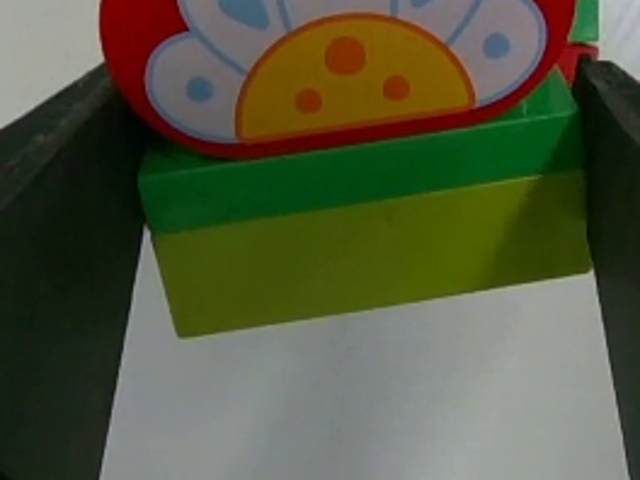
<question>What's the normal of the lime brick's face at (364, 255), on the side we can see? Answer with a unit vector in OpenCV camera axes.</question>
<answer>x=0.03, y=0.61, z=-0.79</answer>
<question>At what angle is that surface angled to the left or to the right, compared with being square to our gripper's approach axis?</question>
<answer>right by 7°</answer>
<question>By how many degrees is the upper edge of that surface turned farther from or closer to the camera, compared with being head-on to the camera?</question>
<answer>closer by 39°</answer>
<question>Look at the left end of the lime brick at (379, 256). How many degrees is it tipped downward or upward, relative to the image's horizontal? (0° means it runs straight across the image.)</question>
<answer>down by 10°</answer>
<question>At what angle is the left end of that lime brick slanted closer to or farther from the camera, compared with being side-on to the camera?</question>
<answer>farther by 2°</answer>
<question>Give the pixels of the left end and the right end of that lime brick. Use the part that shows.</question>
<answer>(158, 295) and (592, 217)</answer>
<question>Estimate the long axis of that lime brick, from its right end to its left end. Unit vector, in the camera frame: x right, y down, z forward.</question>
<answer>x=-0.98, y=0.16, z=0.09</answer>
